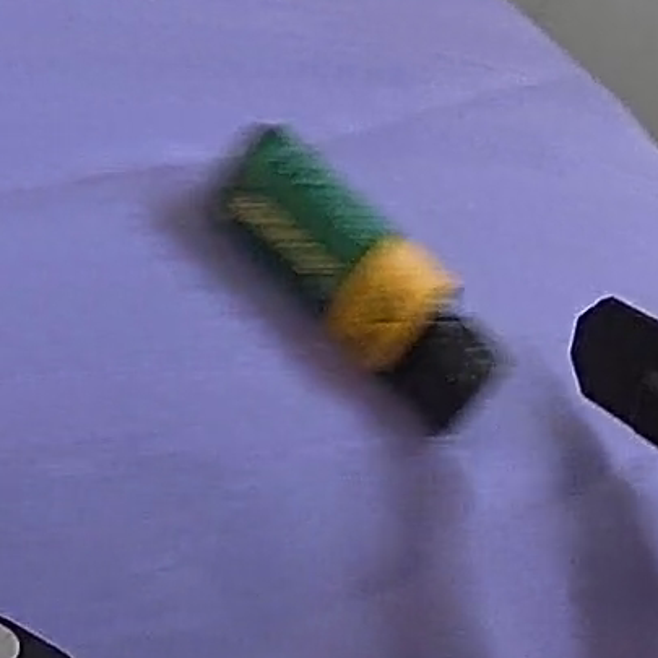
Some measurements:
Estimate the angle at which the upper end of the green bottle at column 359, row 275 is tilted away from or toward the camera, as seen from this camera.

3 degrees away

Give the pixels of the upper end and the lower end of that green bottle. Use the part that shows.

column 238, row 150 and column 471, row 406

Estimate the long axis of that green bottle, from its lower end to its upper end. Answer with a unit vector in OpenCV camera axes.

x=-0.70, y=-0.71, z=0.03

